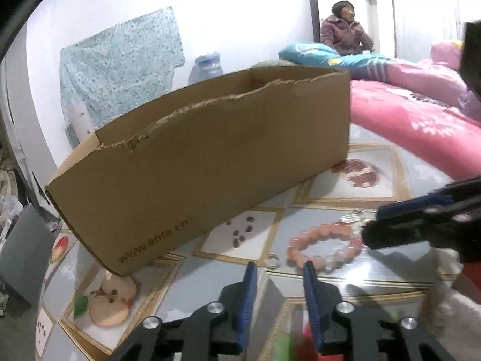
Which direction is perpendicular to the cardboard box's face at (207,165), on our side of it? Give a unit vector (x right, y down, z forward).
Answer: [0.44, 0.43, -0.79]
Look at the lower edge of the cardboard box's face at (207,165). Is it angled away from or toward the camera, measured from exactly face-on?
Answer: Away from the camera
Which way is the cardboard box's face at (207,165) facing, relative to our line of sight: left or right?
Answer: Right
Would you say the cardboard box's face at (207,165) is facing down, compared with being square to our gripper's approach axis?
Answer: Yes
